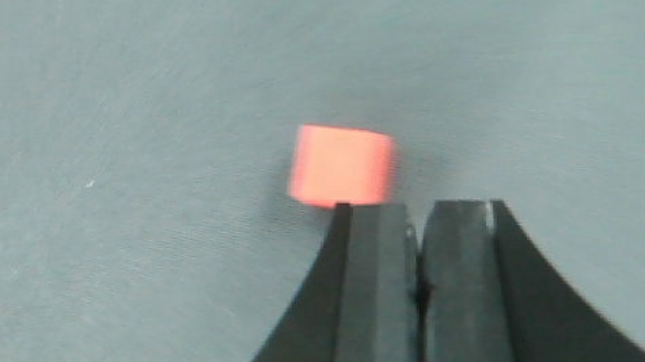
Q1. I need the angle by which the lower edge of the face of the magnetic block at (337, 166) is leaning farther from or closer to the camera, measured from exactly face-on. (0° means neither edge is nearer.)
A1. Closer by 12 degrees.

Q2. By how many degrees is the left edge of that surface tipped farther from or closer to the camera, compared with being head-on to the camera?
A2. Farther by 7 degrees.

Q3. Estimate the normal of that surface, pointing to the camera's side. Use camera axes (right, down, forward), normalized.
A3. x=-0.14, y=-0.19, z=-0.97

